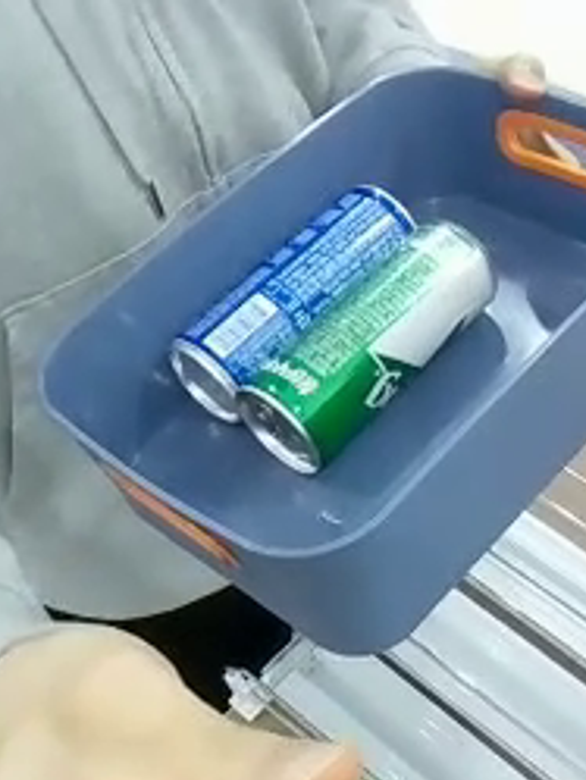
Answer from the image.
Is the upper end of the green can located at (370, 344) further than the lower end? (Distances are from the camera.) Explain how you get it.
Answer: Ends: upper (475, 240); lower (268, 450)
Axis, lower to upper (right, down, forward): x=0.65, y=-0.67, z=0.35
Result: yes
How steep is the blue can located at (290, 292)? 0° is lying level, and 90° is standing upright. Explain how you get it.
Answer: Ends: left (184, 388); right (398, 200)
Axis, right to left (right, down, forward): x=-0.67, y=0.64, z=-0.37
Up: x=-0.20, y=-0.64, z=-0.74
Result: 0 degrees
